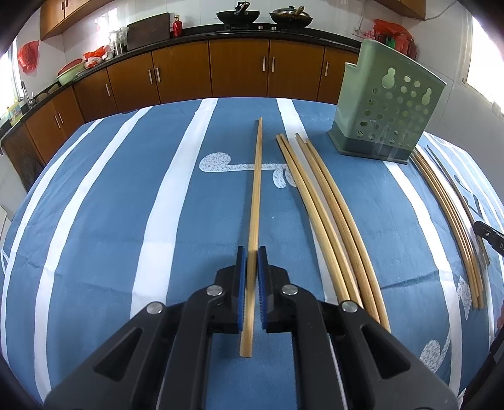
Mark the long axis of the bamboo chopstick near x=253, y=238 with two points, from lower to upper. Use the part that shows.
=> x=245, y=357 and x=260, y=117
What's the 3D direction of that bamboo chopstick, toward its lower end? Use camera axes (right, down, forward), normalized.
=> (-0.06, 0.78, -0.63)
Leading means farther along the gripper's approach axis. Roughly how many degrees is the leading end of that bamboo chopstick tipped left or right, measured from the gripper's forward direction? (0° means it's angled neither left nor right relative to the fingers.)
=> 4° right.
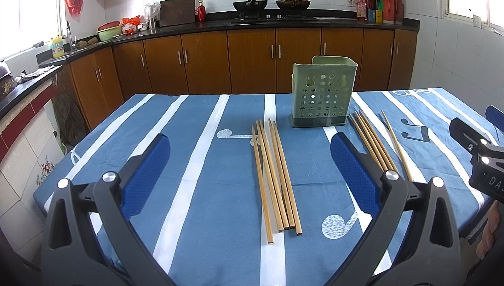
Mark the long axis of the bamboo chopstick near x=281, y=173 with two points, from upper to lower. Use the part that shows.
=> x=269, y=118 and x=292, y=228
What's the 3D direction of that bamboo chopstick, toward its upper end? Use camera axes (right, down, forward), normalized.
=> (-0.03, -0.62, 0.78)
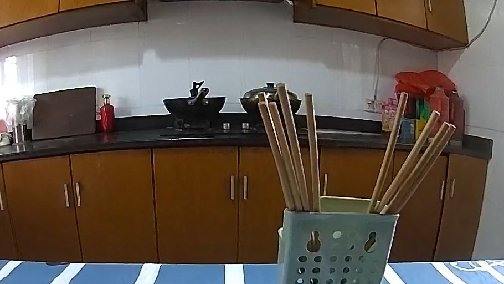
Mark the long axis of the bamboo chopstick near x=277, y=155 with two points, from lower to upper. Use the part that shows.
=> x=291, y=210 and x=260, y=101
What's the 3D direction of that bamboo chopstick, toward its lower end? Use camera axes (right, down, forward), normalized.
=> (0.28, 0.85, 0.44)
